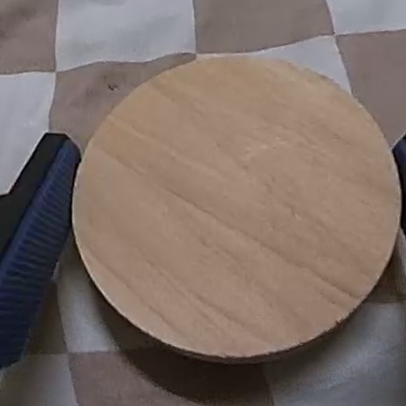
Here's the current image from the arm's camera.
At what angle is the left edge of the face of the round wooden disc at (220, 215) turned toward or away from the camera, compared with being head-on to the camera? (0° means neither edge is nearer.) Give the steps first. Normal (right, down, forward): x=-0.07, y=-0.30, z=-0.95
Result: 3 deg away
